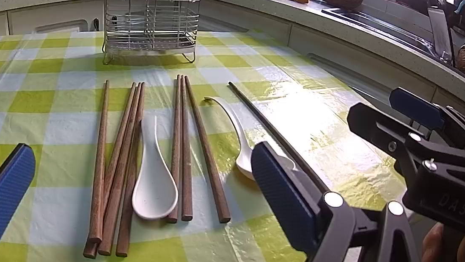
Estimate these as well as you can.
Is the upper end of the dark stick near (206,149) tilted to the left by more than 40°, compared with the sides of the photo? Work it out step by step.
Ends: upper (185,76); lower (225,222)
Result: No
